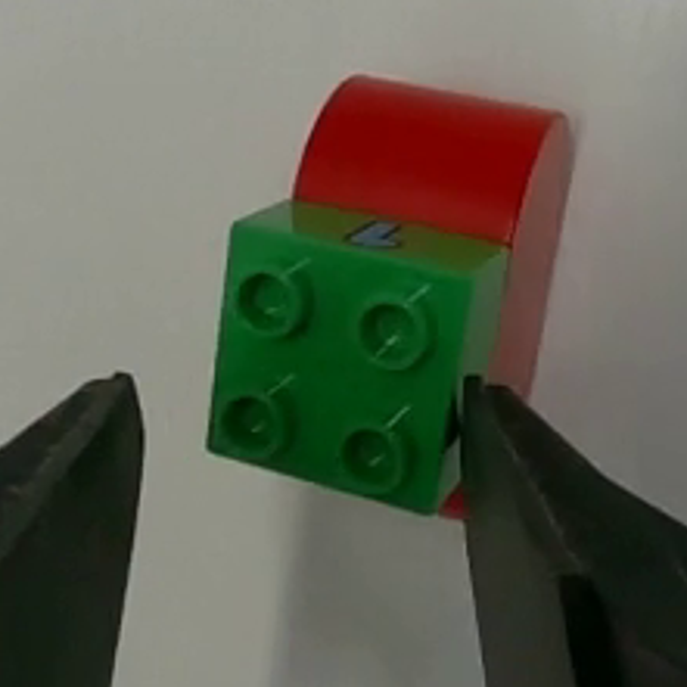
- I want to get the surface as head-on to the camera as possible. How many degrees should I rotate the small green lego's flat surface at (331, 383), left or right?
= turn it right by 15 deg
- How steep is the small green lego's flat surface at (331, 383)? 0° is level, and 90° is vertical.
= 6 deg
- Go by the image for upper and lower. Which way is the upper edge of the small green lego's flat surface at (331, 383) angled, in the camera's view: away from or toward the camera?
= toward the camera
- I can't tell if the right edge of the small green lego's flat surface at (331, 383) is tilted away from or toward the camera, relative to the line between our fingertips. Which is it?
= toward the camera
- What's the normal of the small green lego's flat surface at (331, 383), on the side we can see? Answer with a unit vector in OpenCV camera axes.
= x=-0.24, y=0.25, z=-0.94
